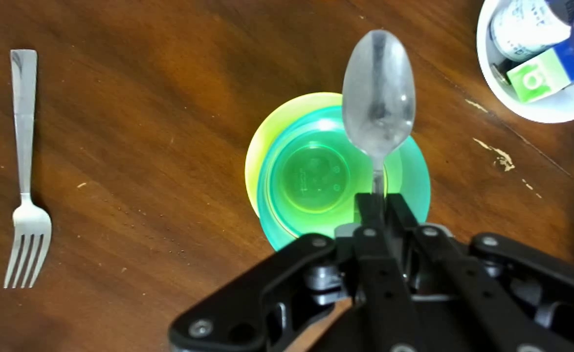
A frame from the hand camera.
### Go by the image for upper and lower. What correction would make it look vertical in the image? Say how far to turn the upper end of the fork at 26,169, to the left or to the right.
Turn it 3 degrees right

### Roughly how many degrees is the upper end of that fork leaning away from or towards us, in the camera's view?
1 degree towards

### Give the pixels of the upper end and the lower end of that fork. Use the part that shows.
20,48 and 32,287

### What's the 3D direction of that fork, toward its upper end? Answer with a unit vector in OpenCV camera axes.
(-0.01, -1.00, -0.05)

